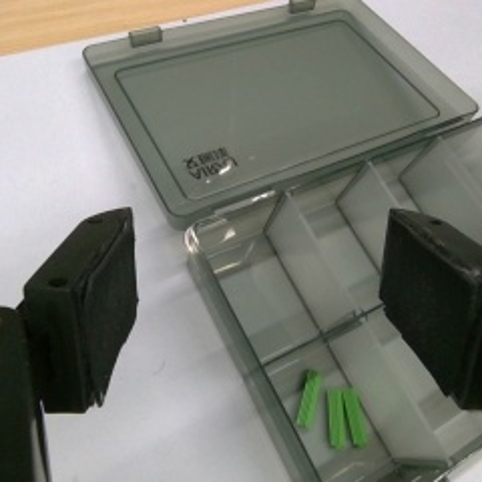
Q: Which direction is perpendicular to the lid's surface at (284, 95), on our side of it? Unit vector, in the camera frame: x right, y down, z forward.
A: x=0.17, y=-0.43, z=-0.89
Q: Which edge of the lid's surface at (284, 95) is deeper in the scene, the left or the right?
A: right
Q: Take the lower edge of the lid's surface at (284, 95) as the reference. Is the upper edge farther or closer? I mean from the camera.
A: farther
